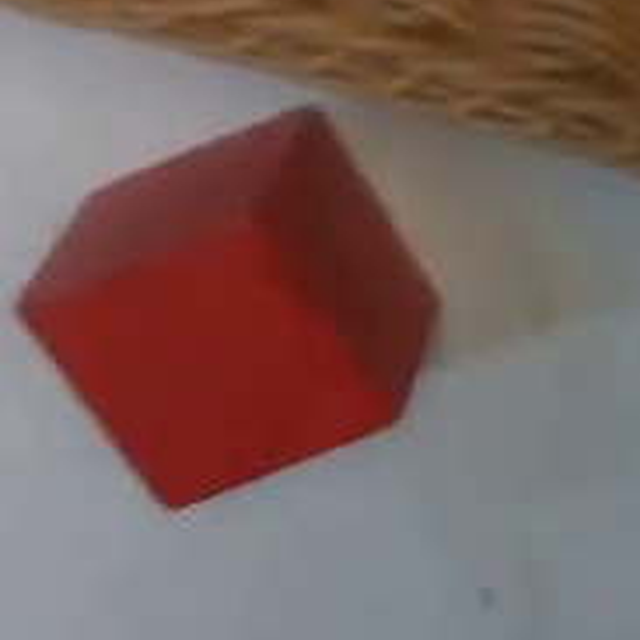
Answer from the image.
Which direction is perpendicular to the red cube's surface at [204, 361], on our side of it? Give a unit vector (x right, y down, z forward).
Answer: [-0.19, 0.47, -0.86]
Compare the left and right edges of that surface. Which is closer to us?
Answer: right
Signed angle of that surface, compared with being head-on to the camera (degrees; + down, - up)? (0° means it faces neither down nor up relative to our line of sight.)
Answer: 30
